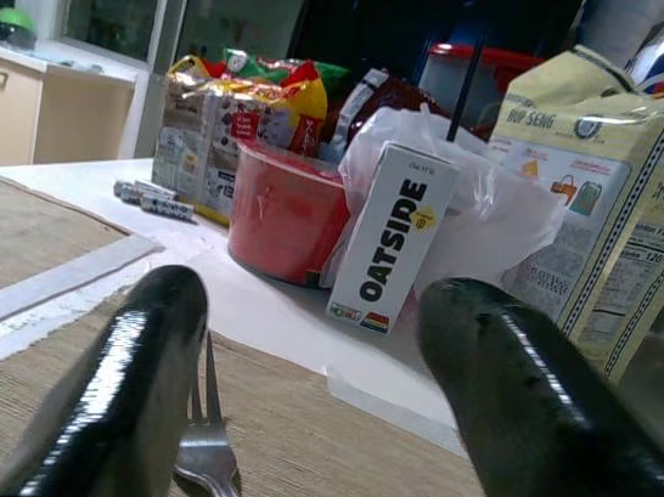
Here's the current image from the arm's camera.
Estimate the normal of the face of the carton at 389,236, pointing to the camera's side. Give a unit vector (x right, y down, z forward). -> (-0.09, 0.29, -0.95)
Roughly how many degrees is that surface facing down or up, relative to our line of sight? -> down by 16 degrees
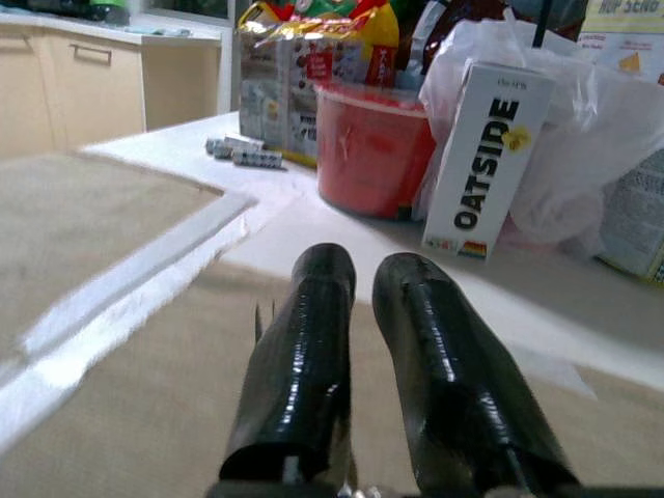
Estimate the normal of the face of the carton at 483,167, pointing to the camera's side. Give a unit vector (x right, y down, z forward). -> (-0.23, 0.48, -0.85)
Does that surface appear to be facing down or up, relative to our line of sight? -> down
